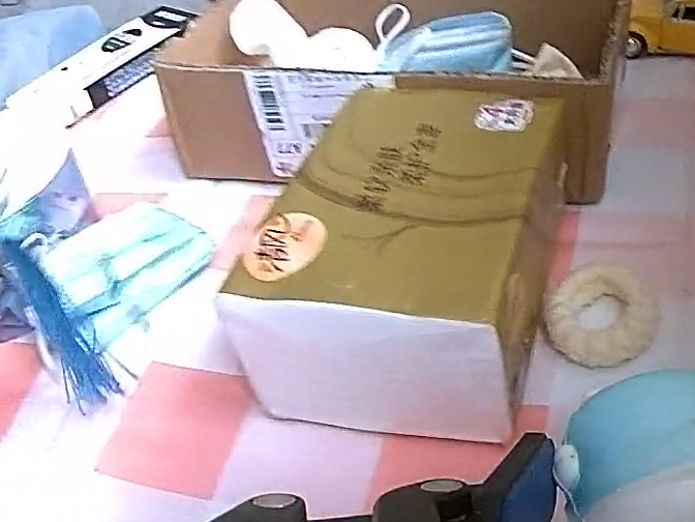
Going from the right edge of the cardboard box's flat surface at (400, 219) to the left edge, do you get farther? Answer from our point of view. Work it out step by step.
Normal (right, down, forward): [-0.20, -0.74, -0.64]
Result: yes
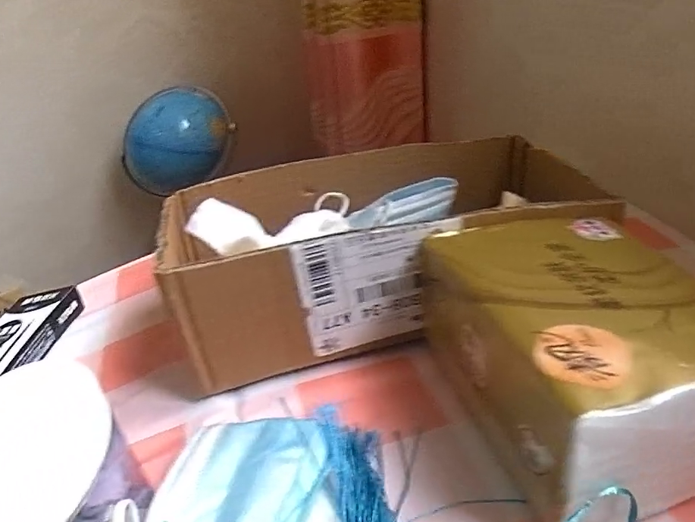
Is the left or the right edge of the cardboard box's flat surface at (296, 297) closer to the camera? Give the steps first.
Normal (right, down, forward): [0.21, 0.41, -0.89]
Result: left
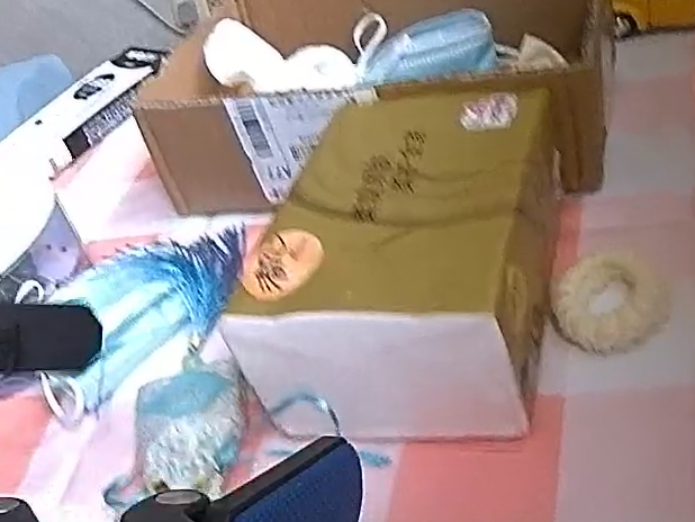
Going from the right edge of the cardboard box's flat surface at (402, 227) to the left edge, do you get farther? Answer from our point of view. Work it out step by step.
Normal (right, down, forward): [-0.29, -0.74, -0.61]
Result: yes
